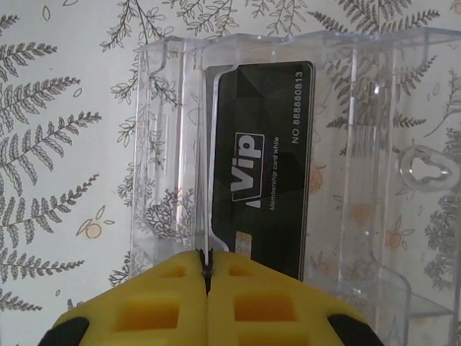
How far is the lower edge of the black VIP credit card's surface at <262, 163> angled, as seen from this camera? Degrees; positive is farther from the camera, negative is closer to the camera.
6

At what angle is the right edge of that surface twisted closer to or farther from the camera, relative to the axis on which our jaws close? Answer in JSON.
{"direction": "closer", "degrees": 41}

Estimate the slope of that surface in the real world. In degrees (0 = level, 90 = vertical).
59°

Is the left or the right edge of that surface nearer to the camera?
Right

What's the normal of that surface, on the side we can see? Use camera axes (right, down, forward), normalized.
x=-0.59, y=0.10, z=-0.80

